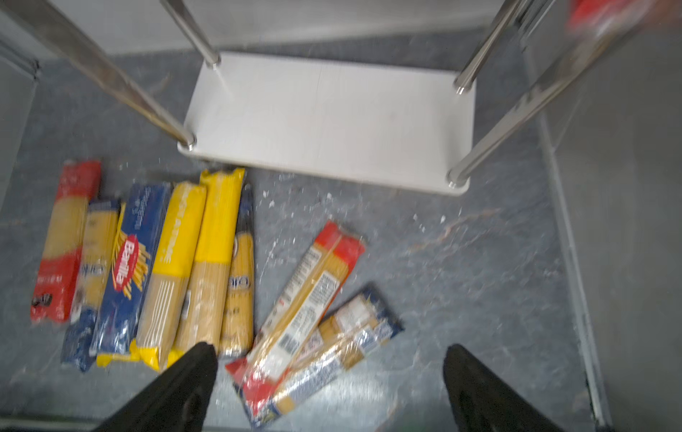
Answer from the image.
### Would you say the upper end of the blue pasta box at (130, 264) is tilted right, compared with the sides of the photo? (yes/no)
Yes

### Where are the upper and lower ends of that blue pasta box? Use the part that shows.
(152, 179) and (104, 365)

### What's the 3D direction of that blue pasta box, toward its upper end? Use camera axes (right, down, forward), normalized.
(0.06, -0.96, 0.26)

